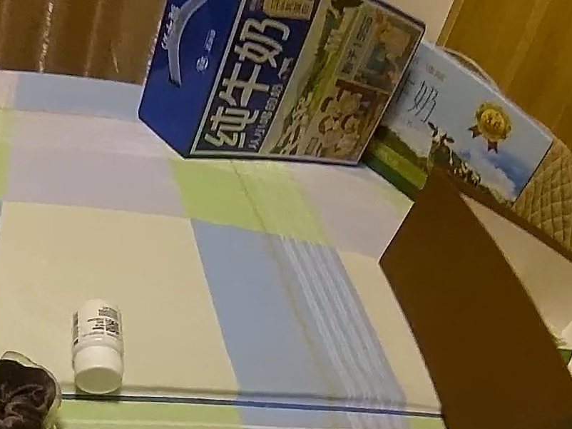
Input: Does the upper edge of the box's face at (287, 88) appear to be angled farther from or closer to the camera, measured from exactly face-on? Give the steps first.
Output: Normal (right, down, forward): (0.59, 0.62, -0.51)
Result: closer
